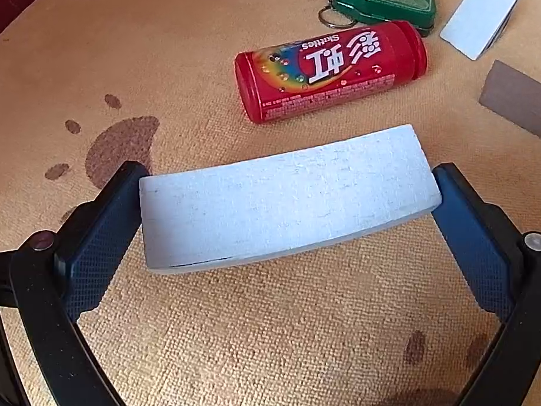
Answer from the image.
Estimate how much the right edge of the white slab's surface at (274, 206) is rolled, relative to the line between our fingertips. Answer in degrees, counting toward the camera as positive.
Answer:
0
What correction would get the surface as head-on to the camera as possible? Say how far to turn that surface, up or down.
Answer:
Turn it 15 deg down.
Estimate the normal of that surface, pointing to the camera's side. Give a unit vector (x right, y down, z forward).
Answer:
(-0.03, -0.26, -0.96)
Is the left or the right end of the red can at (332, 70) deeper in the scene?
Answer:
The right end.
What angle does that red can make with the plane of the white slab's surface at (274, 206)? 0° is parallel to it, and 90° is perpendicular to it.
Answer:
3 deg.
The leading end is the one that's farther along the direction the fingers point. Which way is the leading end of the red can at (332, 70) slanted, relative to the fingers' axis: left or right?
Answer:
Right.
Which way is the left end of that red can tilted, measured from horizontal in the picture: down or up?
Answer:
Down.
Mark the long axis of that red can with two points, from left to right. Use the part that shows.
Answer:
(240, 95) and (423, 45)
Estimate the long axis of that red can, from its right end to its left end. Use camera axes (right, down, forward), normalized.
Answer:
(-0.94, 0.31, -0.12)
